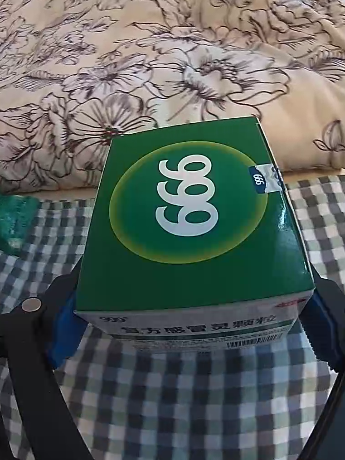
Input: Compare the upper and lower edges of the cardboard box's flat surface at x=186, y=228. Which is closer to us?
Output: lower
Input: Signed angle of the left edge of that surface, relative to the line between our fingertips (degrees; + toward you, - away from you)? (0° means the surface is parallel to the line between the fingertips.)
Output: -8
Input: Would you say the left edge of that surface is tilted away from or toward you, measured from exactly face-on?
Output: away
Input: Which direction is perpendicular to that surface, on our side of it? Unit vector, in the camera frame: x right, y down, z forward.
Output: x=-0.20, y=-0.54, z=-0.82
